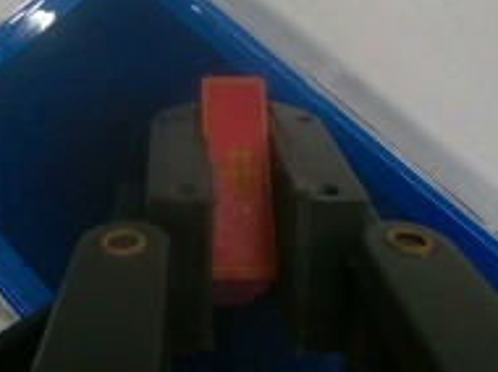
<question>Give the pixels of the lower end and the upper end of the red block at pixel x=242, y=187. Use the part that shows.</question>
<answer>x=248, y=305 and x=236, y=75</answer>
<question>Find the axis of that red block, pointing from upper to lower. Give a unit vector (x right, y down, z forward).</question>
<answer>[0.05, 0.94, -0.35]</answer>
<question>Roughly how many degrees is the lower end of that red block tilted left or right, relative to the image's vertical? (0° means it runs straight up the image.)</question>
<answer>3° right</answer>
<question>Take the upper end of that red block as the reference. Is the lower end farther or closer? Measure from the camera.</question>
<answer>closer</answer>
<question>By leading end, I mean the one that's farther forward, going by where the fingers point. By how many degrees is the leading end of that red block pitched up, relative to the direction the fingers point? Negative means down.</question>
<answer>45</answer>
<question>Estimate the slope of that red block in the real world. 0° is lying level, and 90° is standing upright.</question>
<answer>5°</answer>
